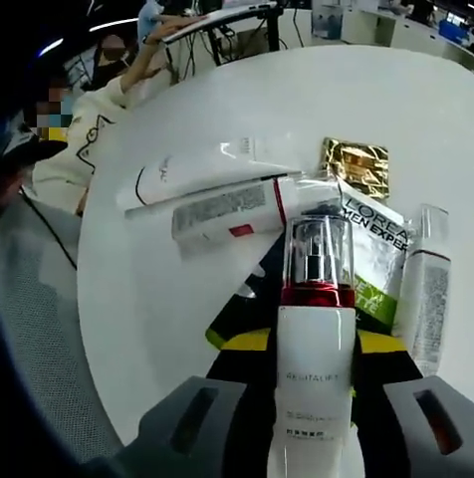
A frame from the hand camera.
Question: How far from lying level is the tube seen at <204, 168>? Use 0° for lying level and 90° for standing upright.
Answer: 7 degrees

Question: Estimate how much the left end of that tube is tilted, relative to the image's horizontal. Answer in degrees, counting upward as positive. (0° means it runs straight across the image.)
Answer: -15

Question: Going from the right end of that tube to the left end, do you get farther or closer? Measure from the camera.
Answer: Farther

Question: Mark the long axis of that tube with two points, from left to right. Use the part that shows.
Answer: <116, 198> and <296, 151>

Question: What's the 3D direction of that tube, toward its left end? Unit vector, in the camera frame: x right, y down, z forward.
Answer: (-0.97, 0.21, 0.11)

